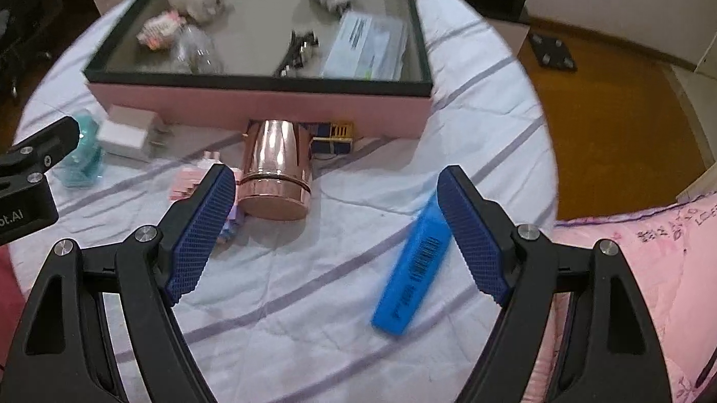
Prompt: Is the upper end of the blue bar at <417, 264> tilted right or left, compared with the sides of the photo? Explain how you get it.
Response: Ends: upper <441, 192>; lower <387, 334>
Result: Right

